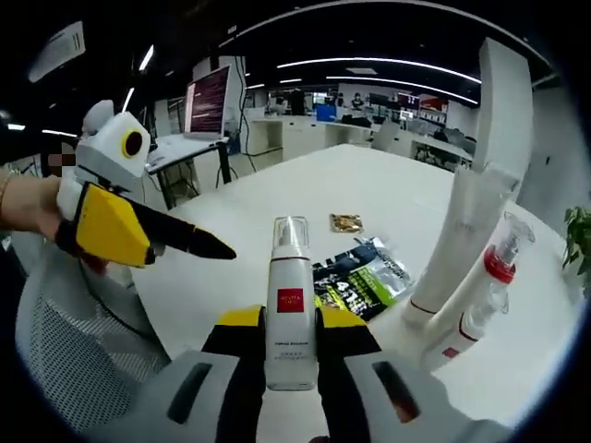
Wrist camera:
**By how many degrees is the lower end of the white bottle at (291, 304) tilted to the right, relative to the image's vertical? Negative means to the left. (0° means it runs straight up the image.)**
1

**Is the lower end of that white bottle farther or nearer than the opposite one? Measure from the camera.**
nearer

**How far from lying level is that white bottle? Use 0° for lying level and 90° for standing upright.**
12 degrees

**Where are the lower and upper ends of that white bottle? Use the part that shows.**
(293, 390) and (289, 217)

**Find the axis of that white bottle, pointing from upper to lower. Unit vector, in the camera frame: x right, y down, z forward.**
[0.03, 0.71, -0.70]

